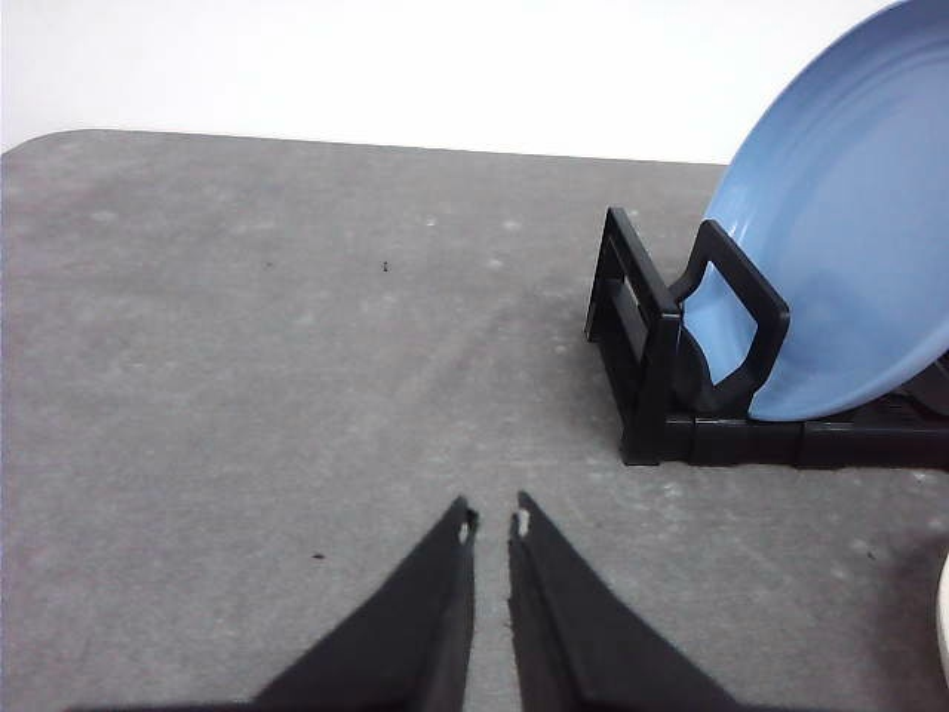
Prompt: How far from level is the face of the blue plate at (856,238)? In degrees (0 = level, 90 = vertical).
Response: 71 degrees

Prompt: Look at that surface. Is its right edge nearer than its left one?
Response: yes

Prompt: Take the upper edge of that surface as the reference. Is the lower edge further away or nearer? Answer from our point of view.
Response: nearer

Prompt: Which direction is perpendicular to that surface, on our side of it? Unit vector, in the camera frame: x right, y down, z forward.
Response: (-0.92, -0.31, -0.22)

